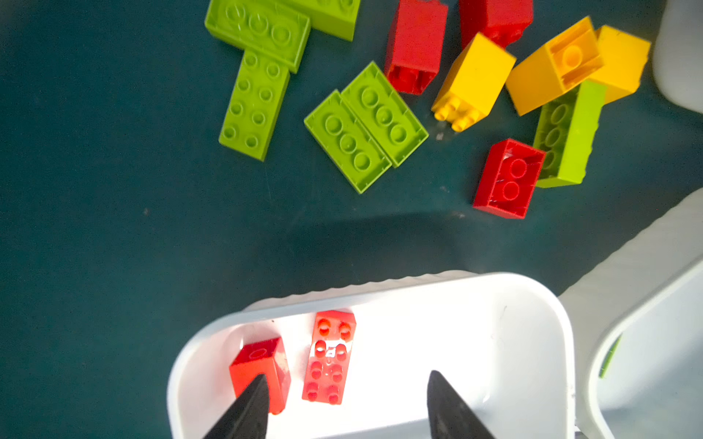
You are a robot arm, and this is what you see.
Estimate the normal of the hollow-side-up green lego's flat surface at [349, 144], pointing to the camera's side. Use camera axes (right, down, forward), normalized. (0.07, 0.04, -1.00)
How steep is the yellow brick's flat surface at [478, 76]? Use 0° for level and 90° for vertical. 1 degree
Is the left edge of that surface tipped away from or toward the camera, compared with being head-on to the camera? Toward the camera
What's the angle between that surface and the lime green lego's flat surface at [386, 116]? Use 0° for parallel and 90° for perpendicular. 2 degrees
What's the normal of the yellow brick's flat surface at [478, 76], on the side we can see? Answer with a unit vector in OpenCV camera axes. (0.08, 0.05, -1.00)
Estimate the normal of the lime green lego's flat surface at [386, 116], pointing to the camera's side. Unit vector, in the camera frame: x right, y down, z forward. (0.05, 0.09, -1.00)
